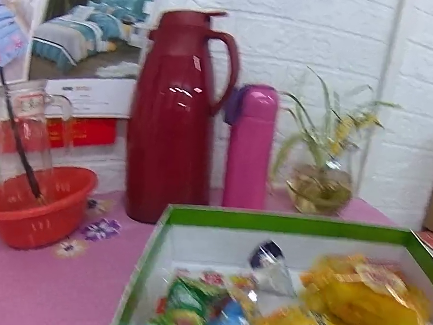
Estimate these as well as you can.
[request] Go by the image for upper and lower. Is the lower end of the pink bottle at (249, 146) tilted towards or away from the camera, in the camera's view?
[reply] Away from the camera
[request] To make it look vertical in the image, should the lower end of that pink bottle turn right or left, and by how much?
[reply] Turn it 5° right
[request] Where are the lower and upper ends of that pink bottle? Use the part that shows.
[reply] (245, 209) and (255, 83)
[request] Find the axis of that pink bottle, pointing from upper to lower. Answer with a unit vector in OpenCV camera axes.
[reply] x=-0.03, y=0.97, z=0.24
